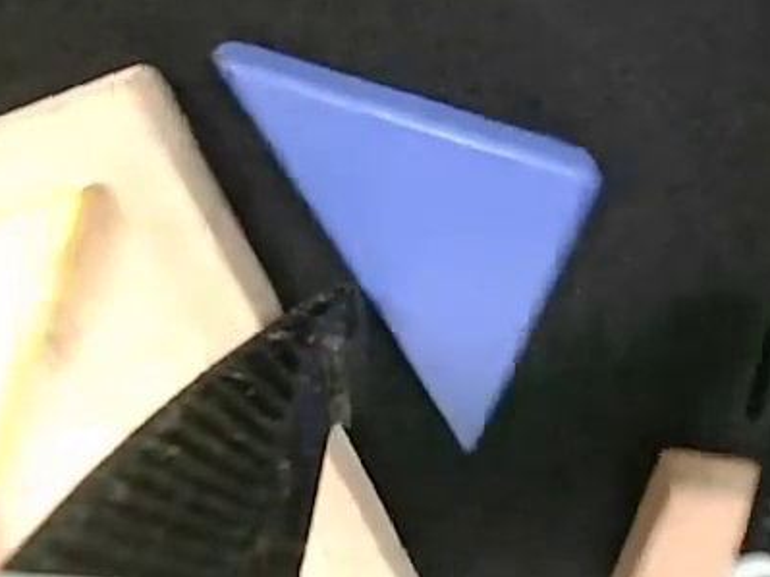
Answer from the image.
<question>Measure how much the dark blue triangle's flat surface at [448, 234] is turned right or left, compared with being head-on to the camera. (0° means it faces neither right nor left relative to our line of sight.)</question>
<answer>3° left</answer>
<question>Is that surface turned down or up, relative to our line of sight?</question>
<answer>down</answer>
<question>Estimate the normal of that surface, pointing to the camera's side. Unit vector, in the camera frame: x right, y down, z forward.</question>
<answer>[-0.10, 0.52, -0.85]</answer>
